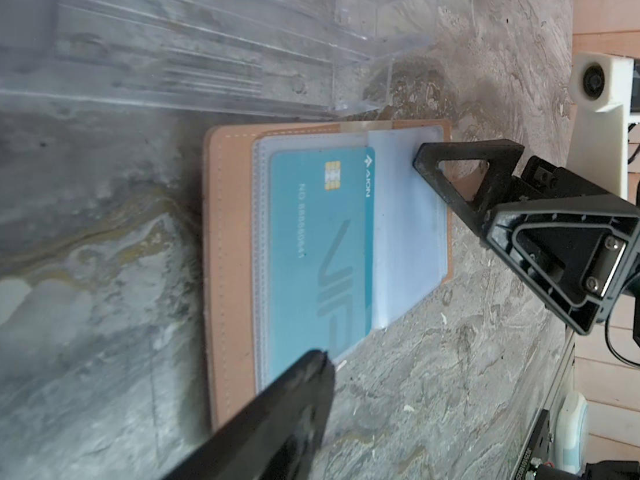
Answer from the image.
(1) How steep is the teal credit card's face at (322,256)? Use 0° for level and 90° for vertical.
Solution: 2 degrees
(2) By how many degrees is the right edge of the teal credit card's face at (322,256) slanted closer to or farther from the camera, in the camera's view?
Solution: 44 degrees farther
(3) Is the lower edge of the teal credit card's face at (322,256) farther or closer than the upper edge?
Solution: farther
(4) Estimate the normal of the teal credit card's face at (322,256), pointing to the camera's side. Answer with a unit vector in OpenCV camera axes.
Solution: (0.68, 0.13, -0.72)
